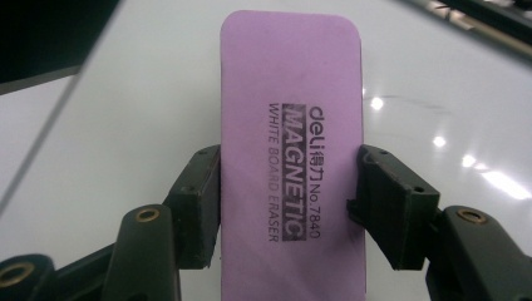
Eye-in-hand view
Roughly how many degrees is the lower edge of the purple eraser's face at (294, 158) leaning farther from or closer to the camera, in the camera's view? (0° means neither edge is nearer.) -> Farther from the camera by 2 degrees
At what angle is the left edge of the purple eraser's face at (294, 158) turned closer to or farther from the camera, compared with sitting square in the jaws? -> Closer to the camera by 5 degrees
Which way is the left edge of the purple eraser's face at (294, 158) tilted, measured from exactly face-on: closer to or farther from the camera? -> Closer to the camera
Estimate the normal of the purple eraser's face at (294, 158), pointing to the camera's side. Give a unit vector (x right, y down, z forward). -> [0.10, 0.00, -1.00]
